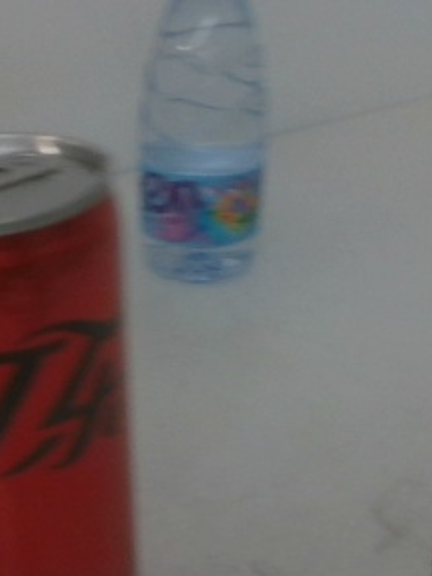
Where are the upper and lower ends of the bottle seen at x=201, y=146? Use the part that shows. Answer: x=198, y=0 and x=204, y=281
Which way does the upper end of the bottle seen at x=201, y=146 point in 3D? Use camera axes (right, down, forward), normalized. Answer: [-0.02, -0.94, -0.35]
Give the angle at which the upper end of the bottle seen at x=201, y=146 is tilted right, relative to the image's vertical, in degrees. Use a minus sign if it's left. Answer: -1
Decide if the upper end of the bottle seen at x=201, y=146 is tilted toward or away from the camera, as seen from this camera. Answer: toward
